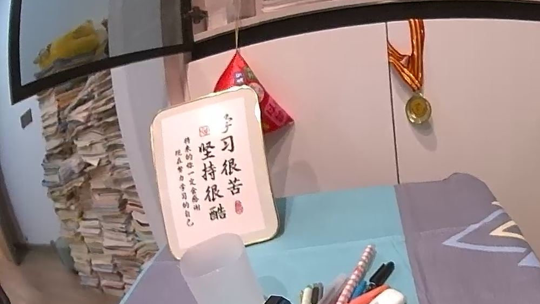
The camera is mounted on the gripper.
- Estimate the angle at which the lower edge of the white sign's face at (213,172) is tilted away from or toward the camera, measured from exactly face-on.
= 7 deg toward the camera.
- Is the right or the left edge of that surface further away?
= The left edge.
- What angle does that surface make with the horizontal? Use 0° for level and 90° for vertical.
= 65 deg.
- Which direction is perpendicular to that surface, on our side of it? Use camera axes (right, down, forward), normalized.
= x=-0.12, y=-0.17, z=-0.98
